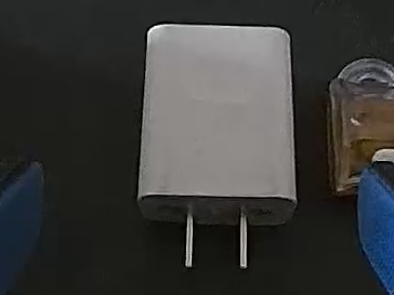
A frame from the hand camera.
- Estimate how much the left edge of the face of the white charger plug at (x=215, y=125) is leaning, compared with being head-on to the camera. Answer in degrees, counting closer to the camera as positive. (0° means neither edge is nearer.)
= 2
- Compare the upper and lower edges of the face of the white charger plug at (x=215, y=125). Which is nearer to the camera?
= Lower
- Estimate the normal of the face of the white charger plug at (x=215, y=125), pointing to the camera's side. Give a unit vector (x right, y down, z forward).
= (0.02, -0.43, -0.91)
